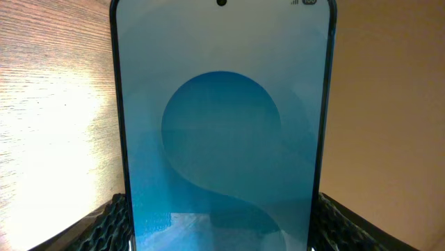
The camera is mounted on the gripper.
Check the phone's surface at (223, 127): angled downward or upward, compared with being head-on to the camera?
Down.
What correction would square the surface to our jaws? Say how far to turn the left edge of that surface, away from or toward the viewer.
0 degrees.
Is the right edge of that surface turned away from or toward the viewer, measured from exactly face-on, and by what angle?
0 degrees.
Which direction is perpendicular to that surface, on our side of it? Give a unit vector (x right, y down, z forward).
(0.00, 0.18, -0.98)
